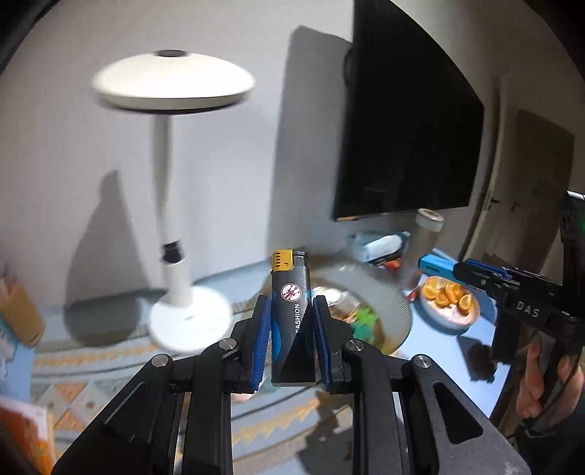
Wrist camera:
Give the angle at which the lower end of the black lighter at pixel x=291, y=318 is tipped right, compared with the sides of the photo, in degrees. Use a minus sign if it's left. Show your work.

Ends: lower x=296, y=385; upper x=287, y=249
Result: 4

